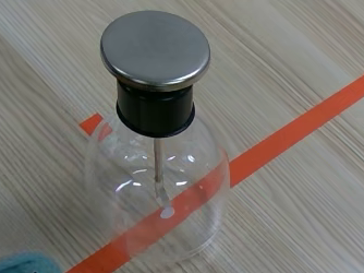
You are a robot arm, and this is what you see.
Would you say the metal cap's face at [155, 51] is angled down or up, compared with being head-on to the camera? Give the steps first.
Normal (right, down, forward): [0.00, -0.64, -0.76]
Result: Up.
